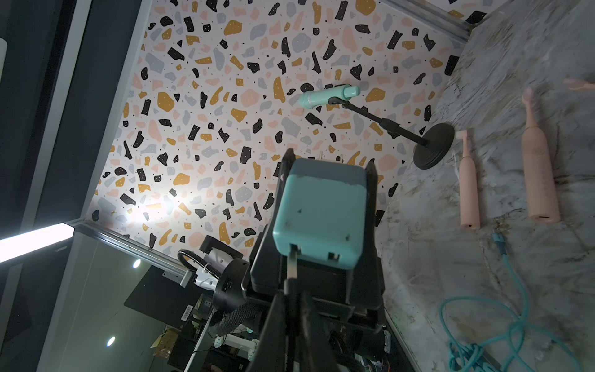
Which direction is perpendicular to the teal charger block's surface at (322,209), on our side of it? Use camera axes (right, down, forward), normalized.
x=-0.06, y=-0.54, z=-0.84
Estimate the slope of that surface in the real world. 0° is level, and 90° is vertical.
71 degrees.
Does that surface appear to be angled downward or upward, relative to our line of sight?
Up.
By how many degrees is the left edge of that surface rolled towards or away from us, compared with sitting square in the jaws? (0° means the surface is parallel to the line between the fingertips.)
4 degrees away.
